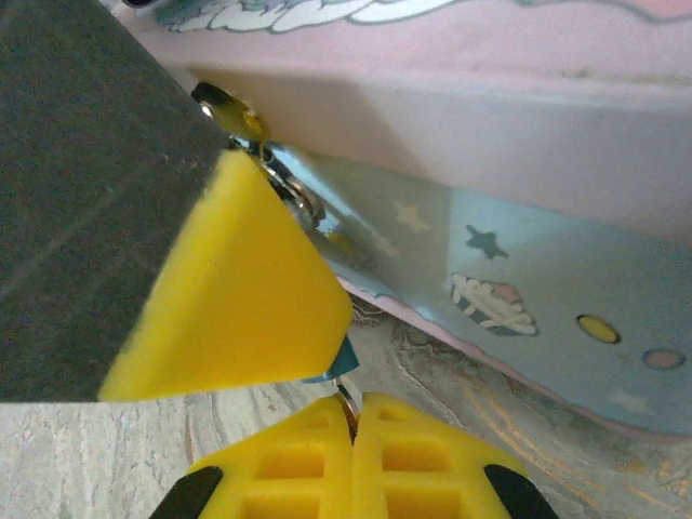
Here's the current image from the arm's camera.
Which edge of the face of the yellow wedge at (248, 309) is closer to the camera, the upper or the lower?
Upper.
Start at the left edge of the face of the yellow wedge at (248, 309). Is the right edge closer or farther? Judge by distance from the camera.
Farther.
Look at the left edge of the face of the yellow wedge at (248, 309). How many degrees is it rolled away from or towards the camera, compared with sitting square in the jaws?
Towards by 52 deg.
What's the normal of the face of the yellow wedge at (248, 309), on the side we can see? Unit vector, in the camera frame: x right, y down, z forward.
x=0.78, y=0.22, z=-0.58
